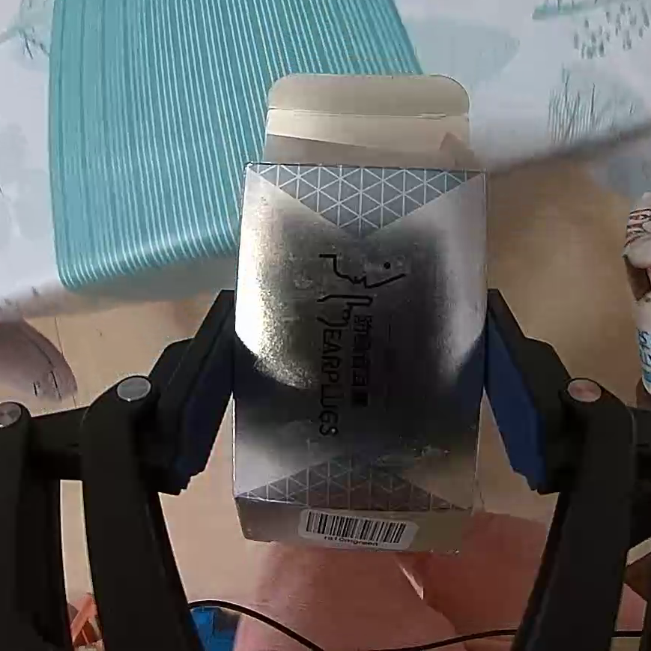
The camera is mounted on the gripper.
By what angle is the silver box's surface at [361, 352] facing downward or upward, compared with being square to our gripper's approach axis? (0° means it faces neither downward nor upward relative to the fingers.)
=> Up by 29°.
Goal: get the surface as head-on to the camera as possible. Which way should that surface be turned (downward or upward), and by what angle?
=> Turn it up by 7°.
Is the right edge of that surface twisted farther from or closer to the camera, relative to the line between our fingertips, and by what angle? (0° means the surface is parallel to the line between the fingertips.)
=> Closer by 2°.
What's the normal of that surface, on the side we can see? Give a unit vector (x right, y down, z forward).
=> [-0.07, 0.07, -0.99]
